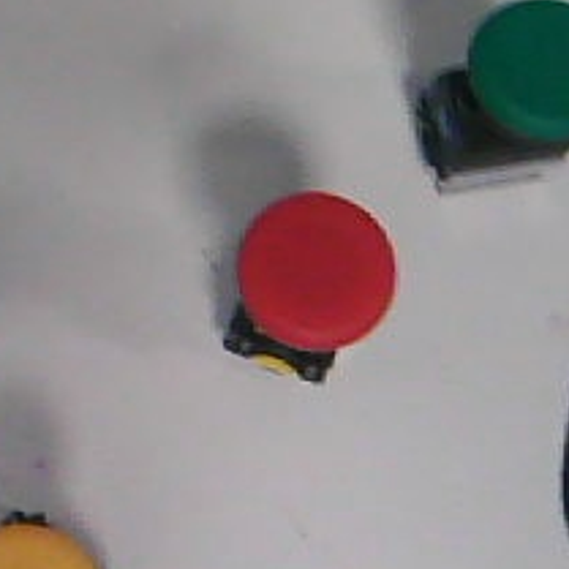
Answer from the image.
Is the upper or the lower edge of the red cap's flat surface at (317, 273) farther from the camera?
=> Upper
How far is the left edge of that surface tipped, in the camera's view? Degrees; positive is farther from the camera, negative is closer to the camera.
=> -5
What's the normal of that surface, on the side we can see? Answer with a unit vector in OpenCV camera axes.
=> (0.07, -0.16, -0.98)
